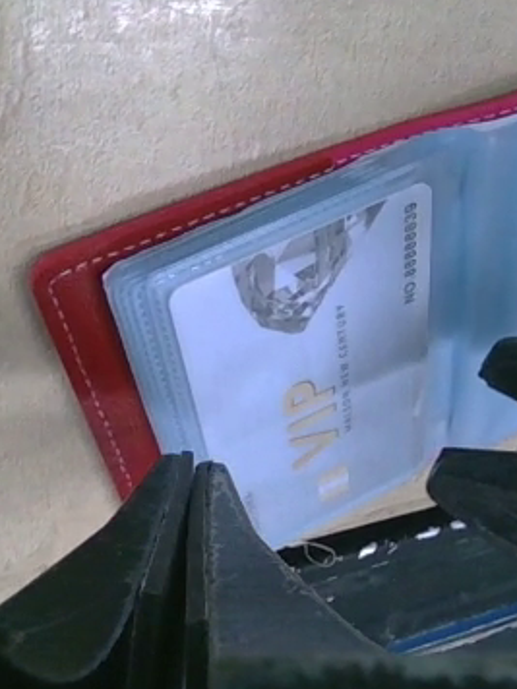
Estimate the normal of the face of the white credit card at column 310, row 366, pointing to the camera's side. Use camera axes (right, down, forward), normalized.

(0.42, 0.58, -0.69)

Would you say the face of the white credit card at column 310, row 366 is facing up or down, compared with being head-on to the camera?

Down.

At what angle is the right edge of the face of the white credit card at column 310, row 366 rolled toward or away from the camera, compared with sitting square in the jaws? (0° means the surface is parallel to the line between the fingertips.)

Away by 24°.

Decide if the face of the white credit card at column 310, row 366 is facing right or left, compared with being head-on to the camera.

Right.

